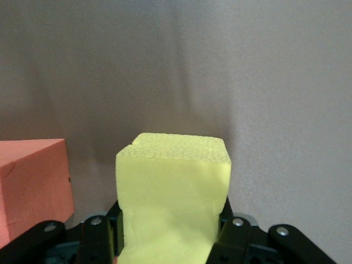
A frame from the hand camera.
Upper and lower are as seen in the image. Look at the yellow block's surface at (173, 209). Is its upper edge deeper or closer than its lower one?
Closer.
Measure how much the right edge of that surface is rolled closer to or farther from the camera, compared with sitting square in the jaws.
1° closer.
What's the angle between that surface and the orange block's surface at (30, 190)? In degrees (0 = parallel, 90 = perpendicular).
89°.
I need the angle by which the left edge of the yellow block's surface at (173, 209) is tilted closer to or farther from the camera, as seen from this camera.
5° farther.
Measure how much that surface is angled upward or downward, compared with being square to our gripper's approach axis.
6° down.
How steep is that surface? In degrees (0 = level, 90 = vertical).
3°.
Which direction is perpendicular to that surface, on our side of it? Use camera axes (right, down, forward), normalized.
[-0.08, 0.25, -0.96]
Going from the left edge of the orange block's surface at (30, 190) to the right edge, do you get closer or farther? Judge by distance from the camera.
Farther.
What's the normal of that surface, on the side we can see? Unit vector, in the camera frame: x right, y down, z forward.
[0.99, -0.04, -0.11]
